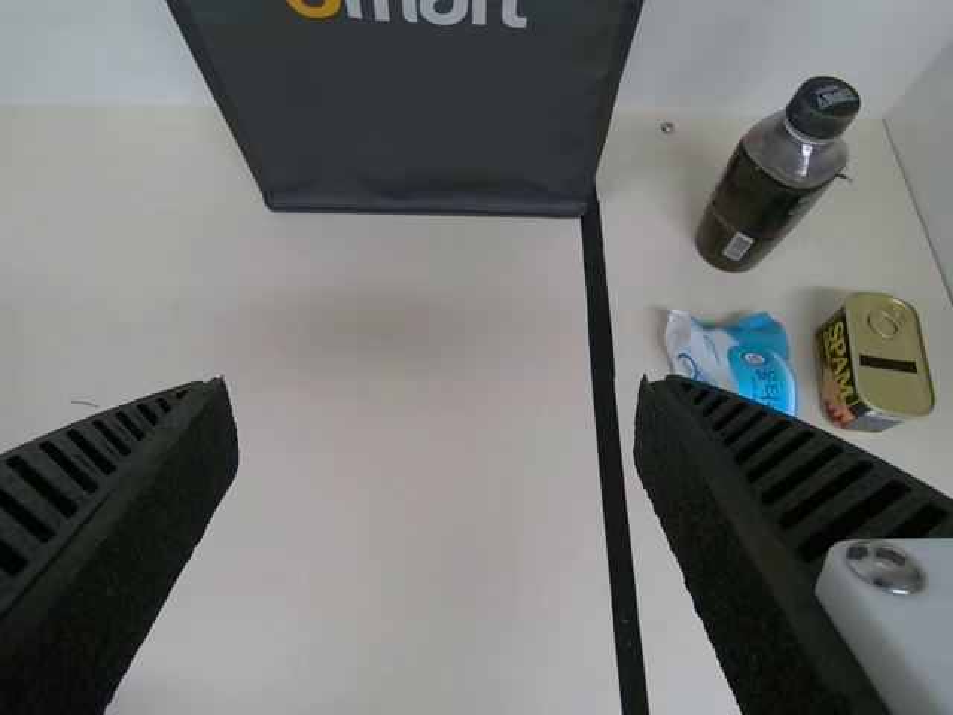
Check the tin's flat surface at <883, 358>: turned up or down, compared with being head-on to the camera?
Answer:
Up
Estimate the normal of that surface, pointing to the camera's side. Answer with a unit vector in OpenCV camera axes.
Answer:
x=0.01, y=-0.45, z=-0.89
